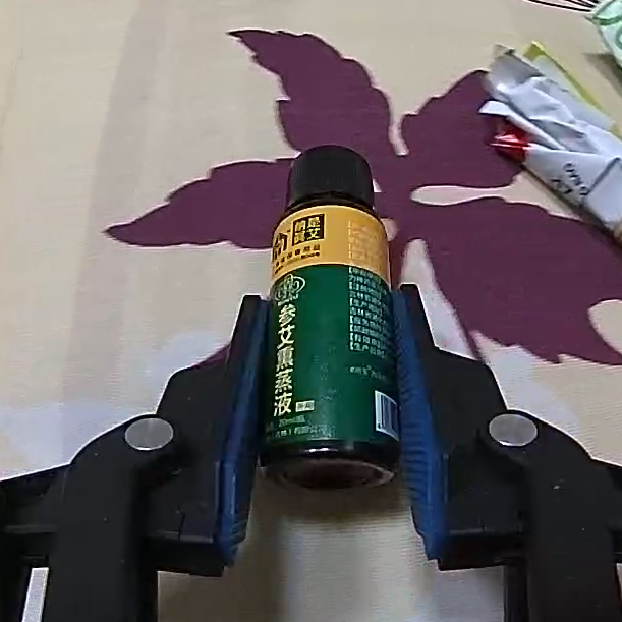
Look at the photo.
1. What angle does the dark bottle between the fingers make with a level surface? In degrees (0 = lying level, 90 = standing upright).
7°.
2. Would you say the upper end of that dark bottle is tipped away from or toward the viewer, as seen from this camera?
Away.
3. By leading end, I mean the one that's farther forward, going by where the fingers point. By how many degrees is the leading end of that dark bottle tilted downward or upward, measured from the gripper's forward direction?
Up by 28°.
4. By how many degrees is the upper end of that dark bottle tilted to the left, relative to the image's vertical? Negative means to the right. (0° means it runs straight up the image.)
1
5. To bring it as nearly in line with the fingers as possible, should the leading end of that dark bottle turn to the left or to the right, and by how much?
0°.
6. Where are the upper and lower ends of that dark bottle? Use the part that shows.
(328, 146) and (334, 489)
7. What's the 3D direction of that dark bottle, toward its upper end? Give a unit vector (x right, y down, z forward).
[0.01, -0.84, 0.54]
